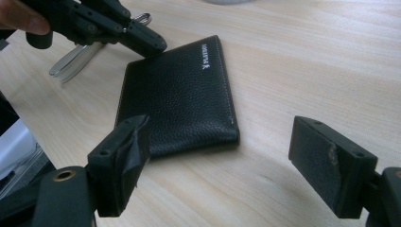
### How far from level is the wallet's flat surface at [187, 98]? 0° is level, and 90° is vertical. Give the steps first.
Normal (right, down, forward): x=-0.31, y=-0.50, z=-0.81
Up: x=-0.32, y=-0.47, z=-0.82
Result: 2 degrees.

